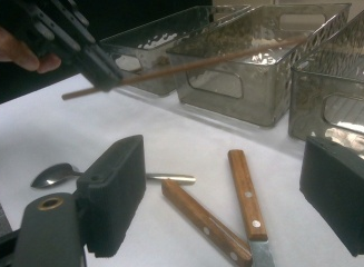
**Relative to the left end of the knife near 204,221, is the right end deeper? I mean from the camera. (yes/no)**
no

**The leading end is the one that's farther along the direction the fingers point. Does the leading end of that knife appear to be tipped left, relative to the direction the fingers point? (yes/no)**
yes

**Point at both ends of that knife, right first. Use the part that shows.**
251,264 and 162,181

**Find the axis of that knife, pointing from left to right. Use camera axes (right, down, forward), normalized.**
(0.61, 0.39, -0.69)

